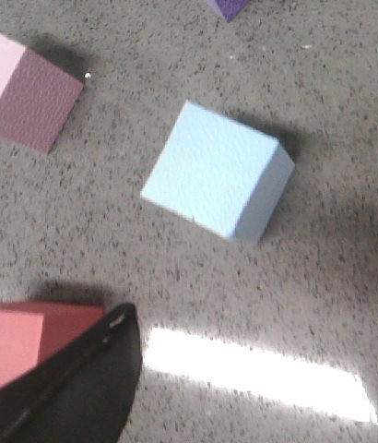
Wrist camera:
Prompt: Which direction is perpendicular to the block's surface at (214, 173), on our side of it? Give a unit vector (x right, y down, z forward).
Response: [-0.36, -0.10, -0.93]

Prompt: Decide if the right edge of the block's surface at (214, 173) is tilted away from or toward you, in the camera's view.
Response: toward

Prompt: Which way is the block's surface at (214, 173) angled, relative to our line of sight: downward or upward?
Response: up

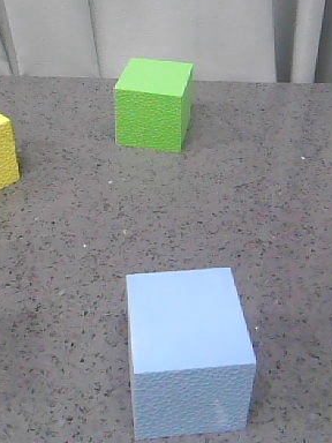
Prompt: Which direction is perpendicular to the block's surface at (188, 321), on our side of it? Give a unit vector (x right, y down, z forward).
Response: [0.02, -0.74, -0.68]

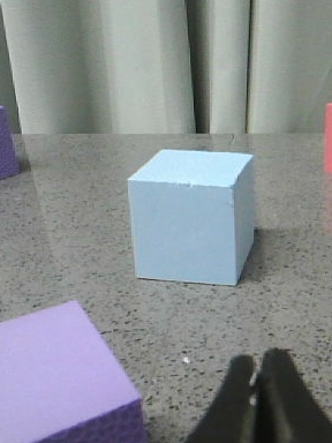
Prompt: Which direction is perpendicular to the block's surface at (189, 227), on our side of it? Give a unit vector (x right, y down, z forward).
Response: [-0.31, 0.40, -0.86]

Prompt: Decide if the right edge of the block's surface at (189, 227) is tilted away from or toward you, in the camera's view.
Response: toward

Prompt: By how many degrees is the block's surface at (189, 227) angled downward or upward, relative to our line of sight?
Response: down by 25°

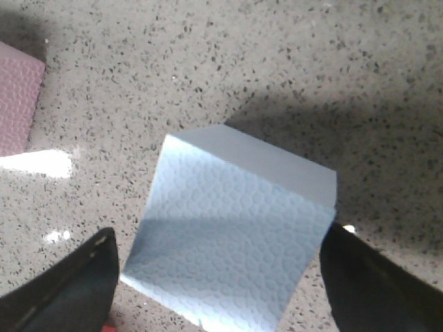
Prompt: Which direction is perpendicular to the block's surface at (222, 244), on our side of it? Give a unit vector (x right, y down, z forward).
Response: [-0.31, 0.16, -0.94]

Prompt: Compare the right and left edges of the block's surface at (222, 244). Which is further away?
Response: left

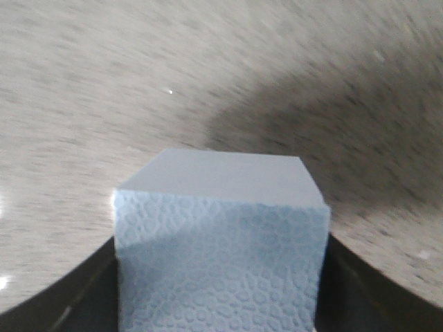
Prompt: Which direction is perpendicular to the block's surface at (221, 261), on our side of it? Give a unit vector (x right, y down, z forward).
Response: [-0.10, 0.22, -0.97]

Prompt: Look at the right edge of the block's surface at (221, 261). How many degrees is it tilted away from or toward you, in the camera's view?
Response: toward by 6°

